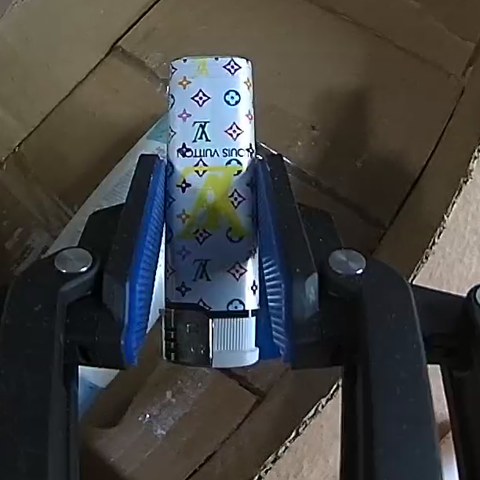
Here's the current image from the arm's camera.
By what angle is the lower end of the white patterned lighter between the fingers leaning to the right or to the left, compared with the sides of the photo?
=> 0°
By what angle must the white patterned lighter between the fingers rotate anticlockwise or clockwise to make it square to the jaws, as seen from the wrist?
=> 0°
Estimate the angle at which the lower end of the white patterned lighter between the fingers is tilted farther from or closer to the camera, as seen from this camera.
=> closer to the camera by 6°
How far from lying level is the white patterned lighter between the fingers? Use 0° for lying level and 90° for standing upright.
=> 9°
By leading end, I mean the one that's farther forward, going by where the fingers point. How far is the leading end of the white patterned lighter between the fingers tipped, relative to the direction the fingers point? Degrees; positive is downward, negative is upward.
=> -50
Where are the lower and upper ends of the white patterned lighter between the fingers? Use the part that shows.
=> (210, 367) and (212, 56)
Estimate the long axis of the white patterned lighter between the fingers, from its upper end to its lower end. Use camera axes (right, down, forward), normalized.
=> [0.01, 1.00, -0.04]
